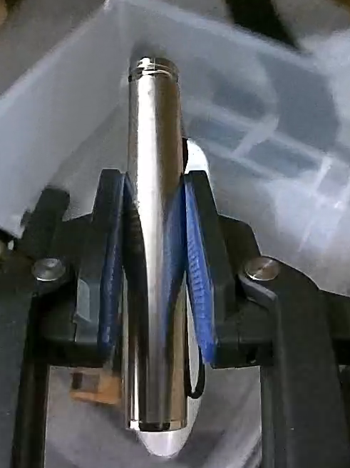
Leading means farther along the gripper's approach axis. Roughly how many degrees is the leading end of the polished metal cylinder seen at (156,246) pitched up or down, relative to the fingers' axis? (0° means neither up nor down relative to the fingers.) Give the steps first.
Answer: Ends: upper (156,58); lower (155,431)
Axis, lower to upper (right, down, forward): (-0.01, -0.99, 0.16)
Fingers: (-0.05, -0.58, 0.82)
Result: up by 45 degrees
